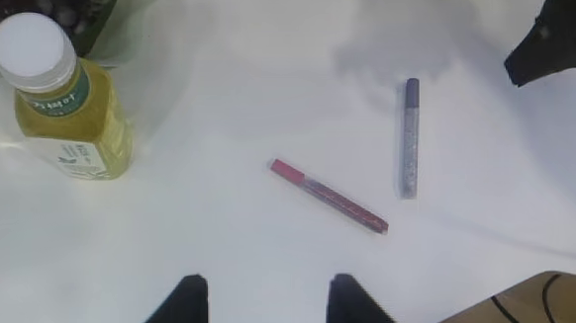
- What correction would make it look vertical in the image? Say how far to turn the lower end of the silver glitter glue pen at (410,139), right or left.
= turn it 2 degrees right
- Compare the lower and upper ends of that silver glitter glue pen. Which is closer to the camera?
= lower
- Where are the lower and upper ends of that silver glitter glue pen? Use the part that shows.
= (408,199) and (412,78)
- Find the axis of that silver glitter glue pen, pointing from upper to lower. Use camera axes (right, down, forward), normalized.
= [-0.07, 0.97, -0.23]
